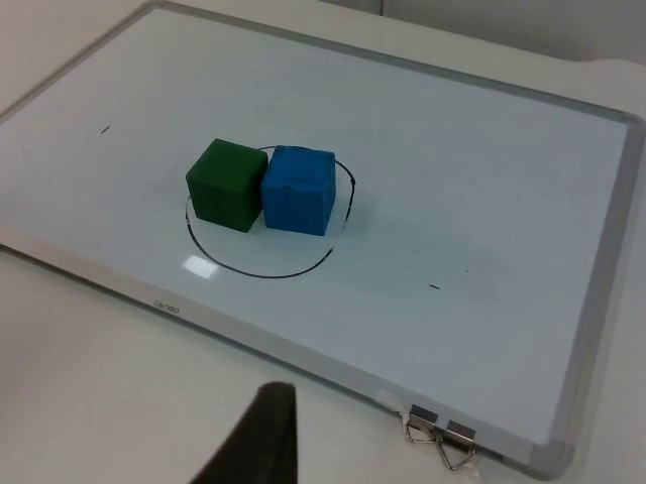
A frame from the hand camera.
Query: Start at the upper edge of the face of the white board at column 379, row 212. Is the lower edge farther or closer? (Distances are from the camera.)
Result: closer
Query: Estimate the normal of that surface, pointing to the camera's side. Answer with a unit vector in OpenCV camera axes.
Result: (-0.02, -0.67, -0.74)
